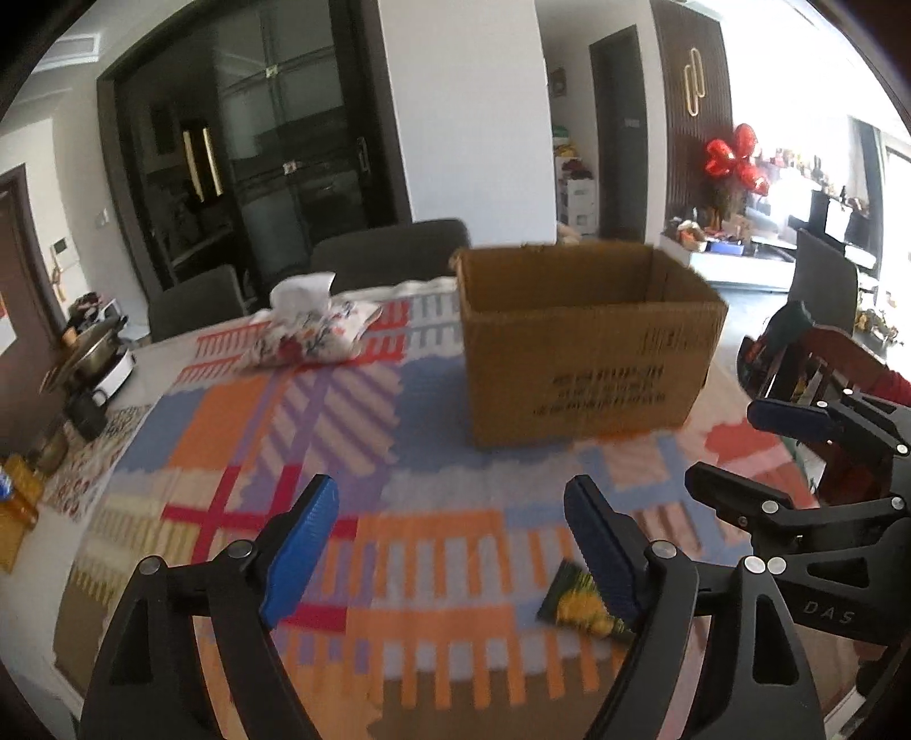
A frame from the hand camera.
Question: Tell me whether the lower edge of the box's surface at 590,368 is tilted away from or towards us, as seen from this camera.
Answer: Away.

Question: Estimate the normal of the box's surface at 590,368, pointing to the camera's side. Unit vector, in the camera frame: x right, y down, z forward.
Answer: (0.01, 0.64, -0.77)

